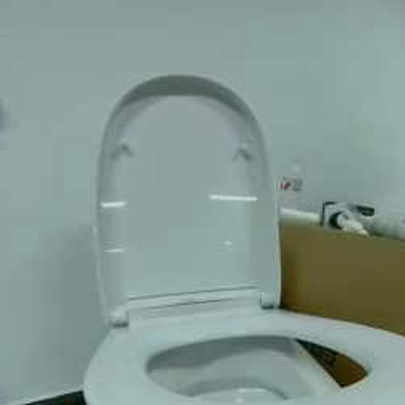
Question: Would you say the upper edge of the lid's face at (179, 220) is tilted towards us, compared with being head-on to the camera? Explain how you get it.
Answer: Normal (right, down, forward): x=0.21, y=-0.24, z=-0.95
Result: nope

